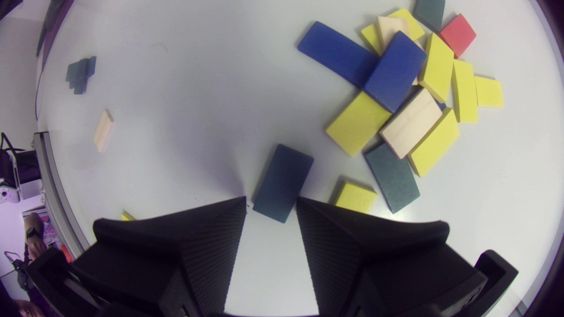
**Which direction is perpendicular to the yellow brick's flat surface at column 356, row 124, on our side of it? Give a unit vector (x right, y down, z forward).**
x=-0.17, y=0.18, z=-0.97

